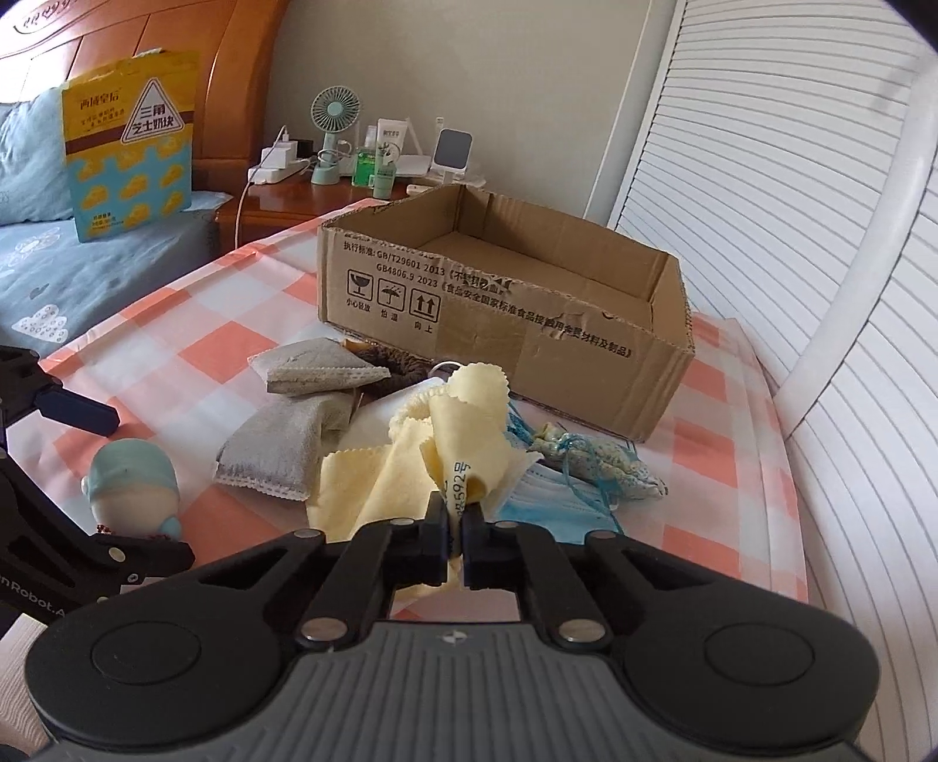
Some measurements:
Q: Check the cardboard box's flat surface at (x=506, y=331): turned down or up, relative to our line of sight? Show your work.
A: Normal (right, down, forward): [-0.35, 0.52, -0.78]
Result: down
